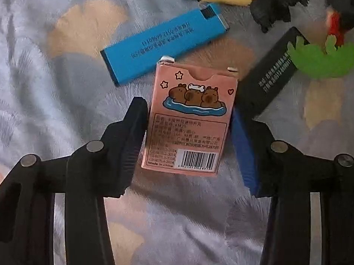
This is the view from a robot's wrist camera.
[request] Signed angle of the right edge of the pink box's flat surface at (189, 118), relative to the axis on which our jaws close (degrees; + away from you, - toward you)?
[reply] 6
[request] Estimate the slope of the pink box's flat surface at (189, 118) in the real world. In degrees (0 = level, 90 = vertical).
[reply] 14 deg
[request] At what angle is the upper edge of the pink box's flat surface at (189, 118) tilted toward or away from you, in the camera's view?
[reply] Toward by 10 deg
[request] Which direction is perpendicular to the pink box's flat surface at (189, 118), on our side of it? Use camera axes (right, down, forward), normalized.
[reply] (0.08, 0.22, -0.97)
